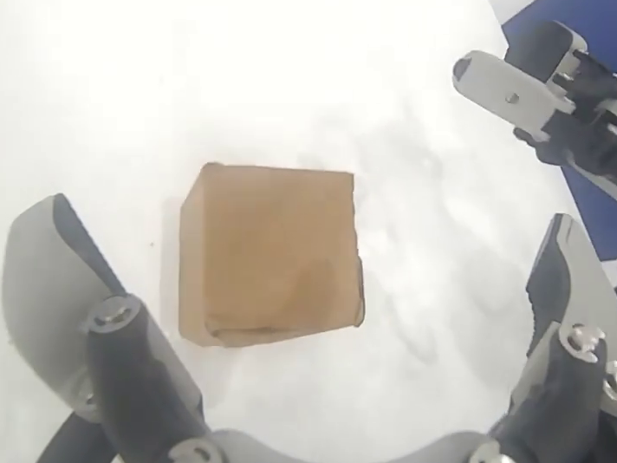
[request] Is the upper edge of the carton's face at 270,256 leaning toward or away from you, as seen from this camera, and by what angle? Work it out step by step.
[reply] Normal (right, down, forward): (0.37, -0.20, -0.91)
Result: Away by 9°.
